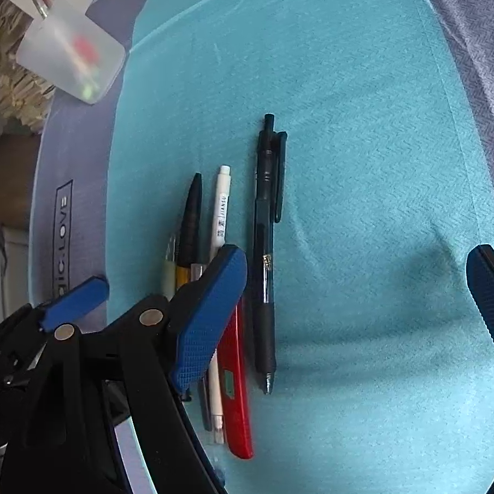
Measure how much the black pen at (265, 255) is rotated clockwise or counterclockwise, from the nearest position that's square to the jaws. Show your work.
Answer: Ends: upper (275, 114); lower (265, 394)
Axis, lower to upper (right, down, forward): (0.07, -1.00, 0.05)
Fingers: (0.29, -0.50, 0.82)
Result: 0°
